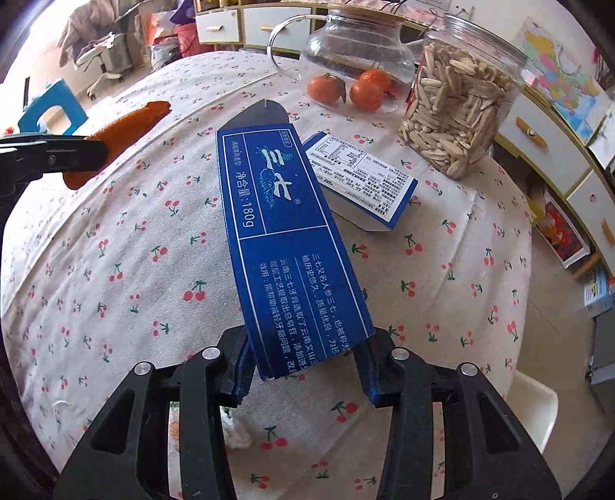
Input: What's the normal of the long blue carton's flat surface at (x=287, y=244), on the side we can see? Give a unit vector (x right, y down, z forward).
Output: [0.16, -0.36, -0.92]
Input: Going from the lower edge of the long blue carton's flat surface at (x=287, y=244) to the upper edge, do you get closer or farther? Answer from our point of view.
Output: farther
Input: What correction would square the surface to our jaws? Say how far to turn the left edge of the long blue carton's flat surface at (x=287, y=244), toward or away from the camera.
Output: turn it 9° away from the camera
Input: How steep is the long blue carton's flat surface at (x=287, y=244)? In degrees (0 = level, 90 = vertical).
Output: 8°
